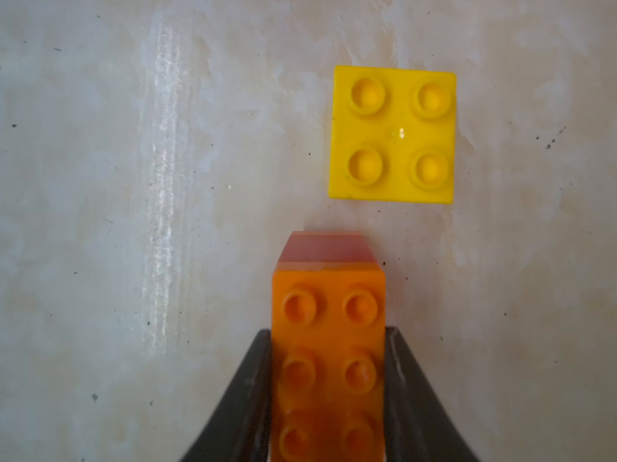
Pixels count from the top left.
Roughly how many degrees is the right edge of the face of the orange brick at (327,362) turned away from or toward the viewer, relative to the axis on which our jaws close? 2 degrees away from the viewer
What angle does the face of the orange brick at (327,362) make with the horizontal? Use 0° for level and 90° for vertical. 5 degrees
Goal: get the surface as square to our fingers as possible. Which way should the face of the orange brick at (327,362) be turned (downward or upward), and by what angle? Turn it 33 degrees downward
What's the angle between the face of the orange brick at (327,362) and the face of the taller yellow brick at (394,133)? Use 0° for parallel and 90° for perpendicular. 6 degrees
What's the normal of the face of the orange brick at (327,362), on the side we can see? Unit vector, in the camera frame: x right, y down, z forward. [-0.01, 0.07, -1.00]
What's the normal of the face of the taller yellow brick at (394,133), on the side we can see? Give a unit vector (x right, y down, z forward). [-0.03, 0.17, -0.98]
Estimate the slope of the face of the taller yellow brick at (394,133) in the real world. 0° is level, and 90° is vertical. 2 degrees
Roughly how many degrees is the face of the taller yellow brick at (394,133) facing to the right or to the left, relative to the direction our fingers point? 1 degree to the right
